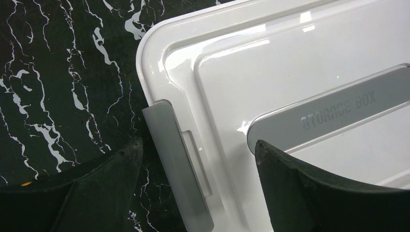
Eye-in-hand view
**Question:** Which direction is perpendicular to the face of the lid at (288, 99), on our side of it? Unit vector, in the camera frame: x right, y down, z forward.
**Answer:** (0.18, -0.01, -0.98)

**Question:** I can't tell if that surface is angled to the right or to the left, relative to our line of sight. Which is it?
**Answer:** Right.

